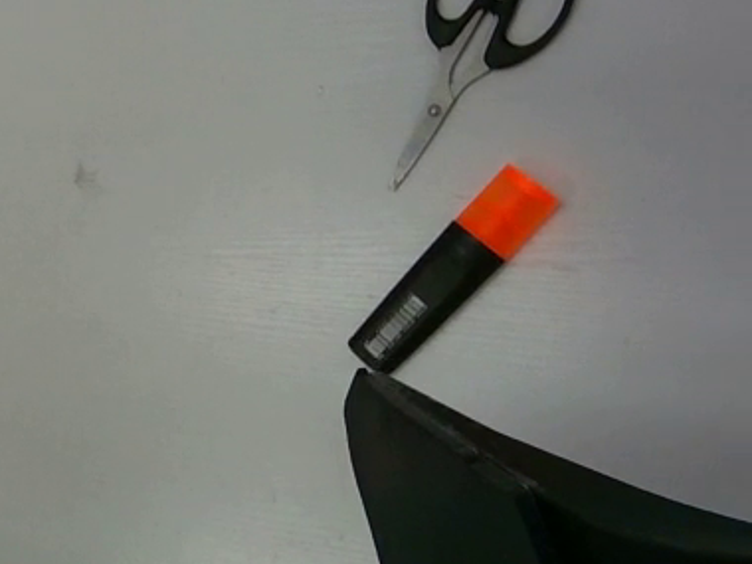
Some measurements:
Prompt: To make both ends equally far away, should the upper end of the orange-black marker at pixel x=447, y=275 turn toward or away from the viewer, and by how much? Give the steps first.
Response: Ends: upper x=537, y=183; lower x=363, y=360
Axis, lower to upper (right, down, forward): (0.67, -0.73, -0.14)
Result: Turn it 5° away from the viewer

